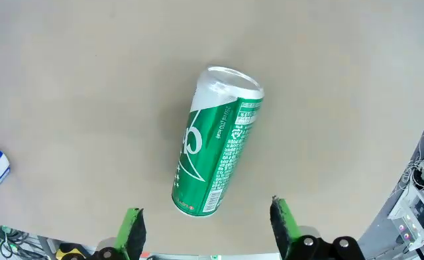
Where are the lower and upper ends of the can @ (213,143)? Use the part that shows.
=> (191,215) and (235,70)
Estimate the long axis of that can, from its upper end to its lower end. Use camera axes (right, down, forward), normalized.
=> (-0.25, 0.87, 0.43)
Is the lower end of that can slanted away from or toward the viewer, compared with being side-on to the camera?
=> away
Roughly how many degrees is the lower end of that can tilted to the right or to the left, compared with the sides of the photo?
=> left by 17 degrees
